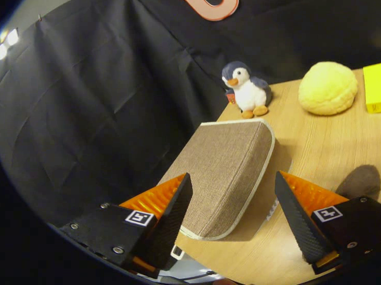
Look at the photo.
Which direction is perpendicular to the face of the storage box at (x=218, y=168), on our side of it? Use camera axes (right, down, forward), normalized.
x=-0.67, y=-0.58, z=-0.47
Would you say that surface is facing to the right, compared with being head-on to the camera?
no
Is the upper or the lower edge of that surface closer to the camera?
the lower edge
